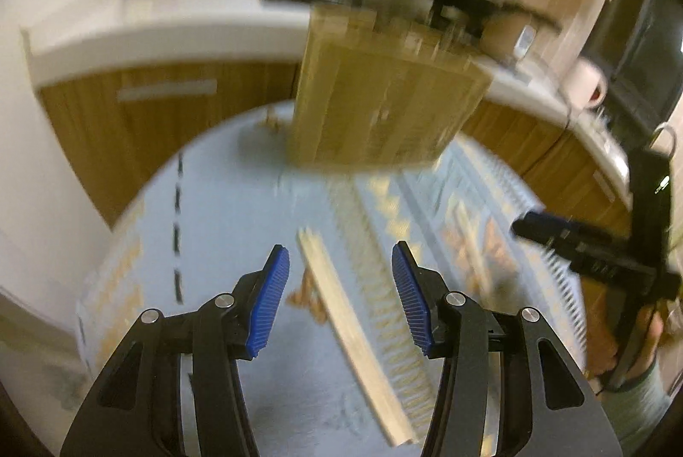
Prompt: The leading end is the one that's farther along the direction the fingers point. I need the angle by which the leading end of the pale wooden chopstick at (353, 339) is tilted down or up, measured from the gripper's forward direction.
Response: 41 degrees up

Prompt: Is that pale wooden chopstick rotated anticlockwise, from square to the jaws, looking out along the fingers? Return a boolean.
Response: true

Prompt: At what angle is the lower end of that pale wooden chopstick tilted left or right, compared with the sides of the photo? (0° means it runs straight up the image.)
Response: 26 degrees right

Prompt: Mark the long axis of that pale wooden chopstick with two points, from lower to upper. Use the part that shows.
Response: (407, 442) and (305, 228)

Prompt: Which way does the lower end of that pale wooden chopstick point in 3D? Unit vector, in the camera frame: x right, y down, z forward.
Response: x=0.40, y=0.84, z=-0.37

